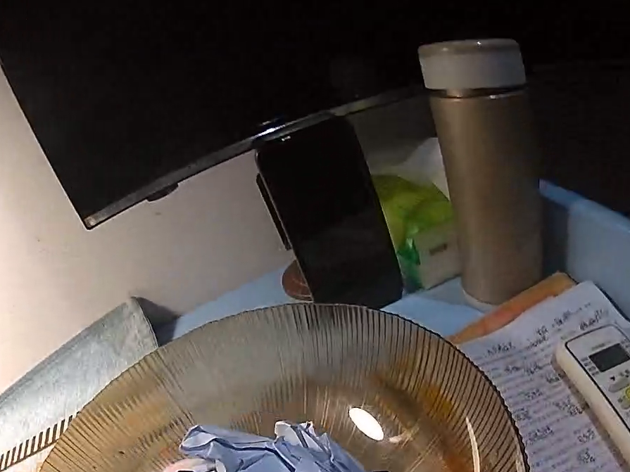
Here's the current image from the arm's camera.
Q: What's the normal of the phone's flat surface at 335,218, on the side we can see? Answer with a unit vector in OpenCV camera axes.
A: (0.26, 0.22, -0.94)
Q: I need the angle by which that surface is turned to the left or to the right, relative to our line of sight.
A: 18° to the right
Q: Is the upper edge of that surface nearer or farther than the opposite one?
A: nearer
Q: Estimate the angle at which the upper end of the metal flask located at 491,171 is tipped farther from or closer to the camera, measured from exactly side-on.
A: 24° closer to the camera
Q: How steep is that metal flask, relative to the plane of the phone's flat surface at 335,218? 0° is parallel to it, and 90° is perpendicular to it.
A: 9°
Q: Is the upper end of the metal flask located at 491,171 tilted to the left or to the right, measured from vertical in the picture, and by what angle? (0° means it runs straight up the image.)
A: 7° to the left
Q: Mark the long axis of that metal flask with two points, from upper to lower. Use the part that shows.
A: 467,39 and 500,305
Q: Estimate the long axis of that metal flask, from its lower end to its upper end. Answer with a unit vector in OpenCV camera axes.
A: (-0.29, -0.85, -0.44)
